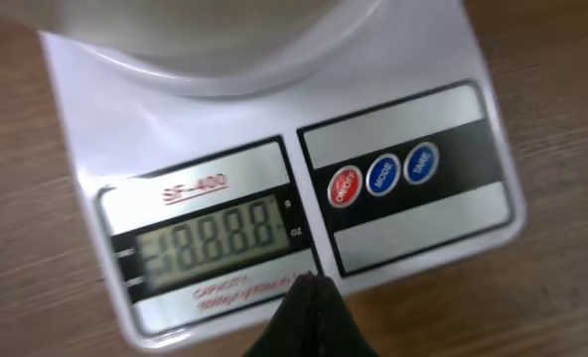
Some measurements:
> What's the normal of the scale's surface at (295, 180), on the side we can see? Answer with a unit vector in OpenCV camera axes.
[-0.04, -0.01, -1.00]
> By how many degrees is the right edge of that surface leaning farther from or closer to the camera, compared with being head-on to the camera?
Closer to the camera by 2°
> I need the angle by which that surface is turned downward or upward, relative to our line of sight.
0°
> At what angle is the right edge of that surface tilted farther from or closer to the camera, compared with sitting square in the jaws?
Farther from the camera by 2°
